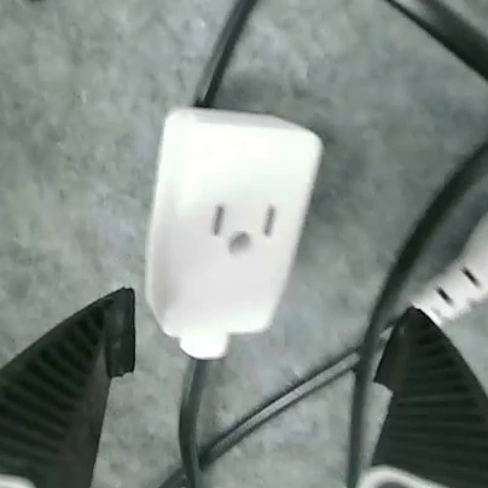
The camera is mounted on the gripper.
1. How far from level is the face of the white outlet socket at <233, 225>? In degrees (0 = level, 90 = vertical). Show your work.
Normal (right, down, forward): x=0.25, y=0.41, z=-0.88
Up: x=0.07, y=0.41, z=-0.91
Result: 11 degrees
